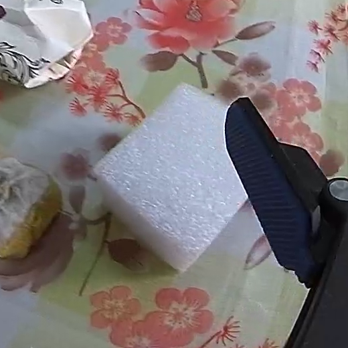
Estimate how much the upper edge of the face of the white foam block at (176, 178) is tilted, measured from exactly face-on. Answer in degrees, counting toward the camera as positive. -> -20
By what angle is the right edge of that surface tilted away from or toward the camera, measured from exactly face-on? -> 5° away
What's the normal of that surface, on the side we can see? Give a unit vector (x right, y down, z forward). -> x=0.07, y=-0.34, z=-0.94
